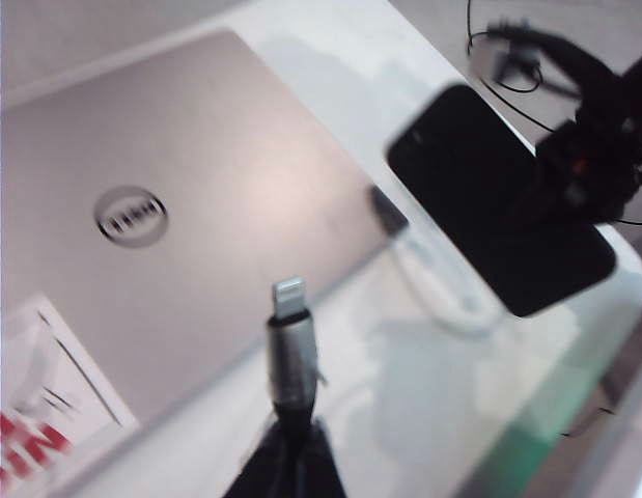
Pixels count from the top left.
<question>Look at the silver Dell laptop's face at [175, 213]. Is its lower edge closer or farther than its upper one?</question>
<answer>Closer.</answer>
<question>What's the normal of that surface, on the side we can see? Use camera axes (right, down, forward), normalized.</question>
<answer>x=0.28, y=-0.43, z=-0.86</answer>
